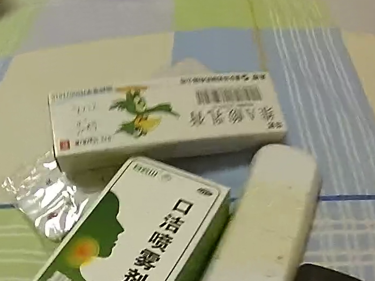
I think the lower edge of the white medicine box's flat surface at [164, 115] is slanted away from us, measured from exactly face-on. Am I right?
no
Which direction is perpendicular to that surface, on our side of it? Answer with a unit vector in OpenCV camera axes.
[0.17, -0.41, -0.90]
